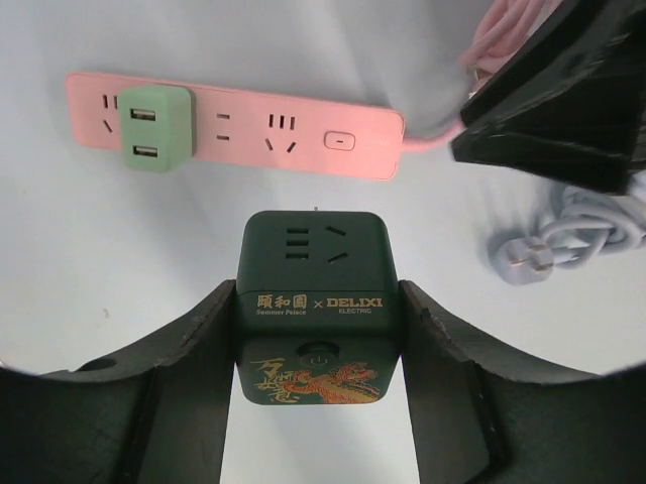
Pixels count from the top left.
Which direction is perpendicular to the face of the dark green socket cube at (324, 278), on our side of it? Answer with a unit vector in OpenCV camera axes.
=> [0.04, -0.69, -0.73]
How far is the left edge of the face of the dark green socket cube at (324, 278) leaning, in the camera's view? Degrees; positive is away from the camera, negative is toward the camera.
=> -3
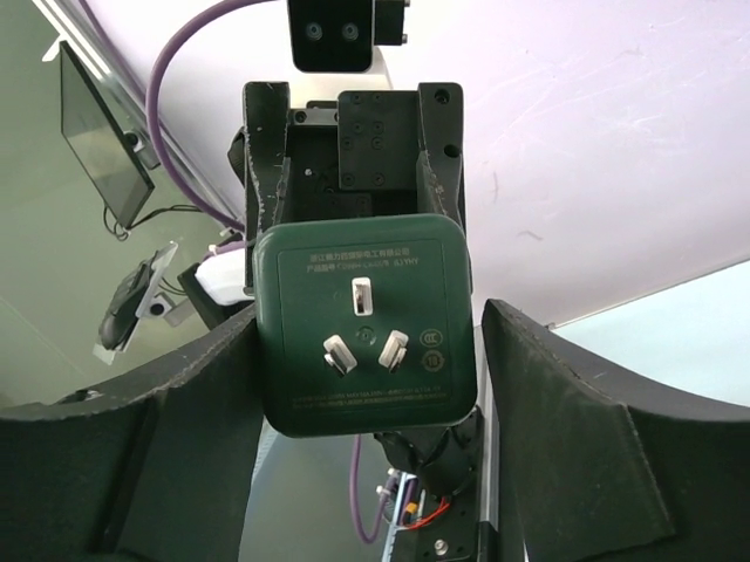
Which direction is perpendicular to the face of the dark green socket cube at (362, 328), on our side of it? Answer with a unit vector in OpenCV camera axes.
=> [0.02, -0.06, -1.00]
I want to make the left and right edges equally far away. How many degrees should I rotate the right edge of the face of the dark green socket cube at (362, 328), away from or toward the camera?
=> 0 deg
